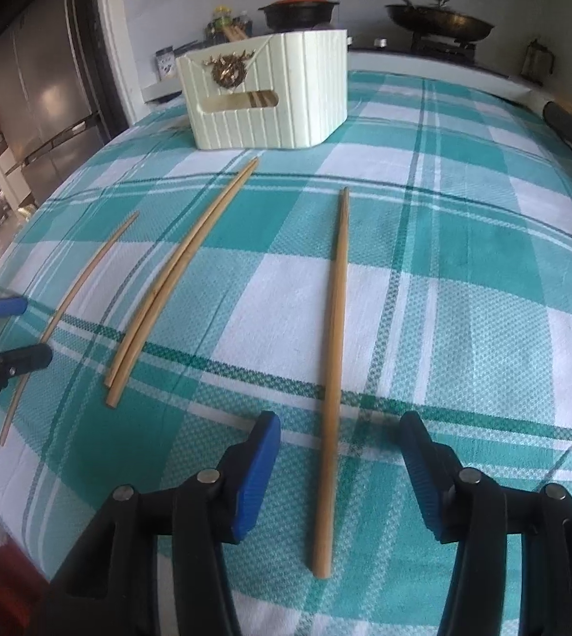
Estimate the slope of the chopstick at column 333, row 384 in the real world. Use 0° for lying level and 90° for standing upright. 0°
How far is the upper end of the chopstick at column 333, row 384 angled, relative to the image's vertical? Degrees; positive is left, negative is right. -4
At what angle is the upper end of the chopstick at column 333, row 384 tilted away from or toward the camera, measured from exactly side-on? away by 34°
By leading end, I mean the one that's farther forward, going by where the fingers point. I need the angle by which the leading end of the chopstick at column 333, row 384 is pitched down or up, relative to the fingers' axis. up by 45°
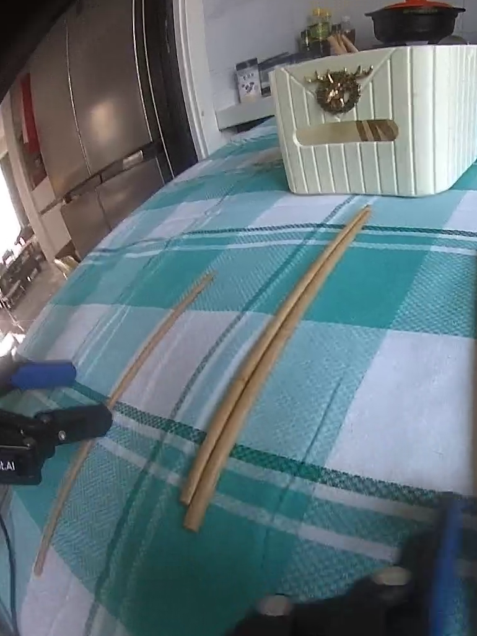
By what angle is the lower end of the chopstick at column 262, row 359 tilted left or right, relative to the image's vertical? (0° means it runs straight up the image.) left by 30°
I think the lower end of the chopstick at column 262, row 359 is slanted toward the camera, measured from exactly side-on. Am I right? yes
